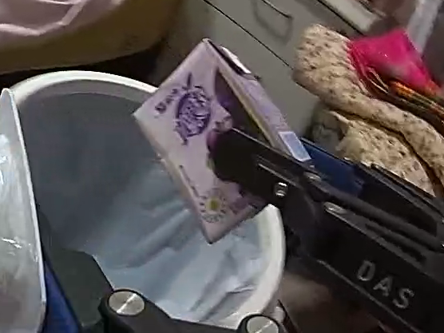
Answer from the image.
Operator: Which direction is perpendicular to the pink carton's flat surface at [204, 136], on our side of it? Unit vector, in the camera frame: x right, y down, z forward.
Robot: [-0.33, 0.07, -0.94]
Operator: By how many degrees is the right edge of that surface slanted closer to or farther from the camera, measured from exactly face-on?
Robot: closer to the camera by 22°
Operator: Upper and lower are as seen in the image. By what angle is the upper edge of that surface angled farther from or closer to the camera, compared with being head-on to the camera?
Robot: closer to the camera by 1°
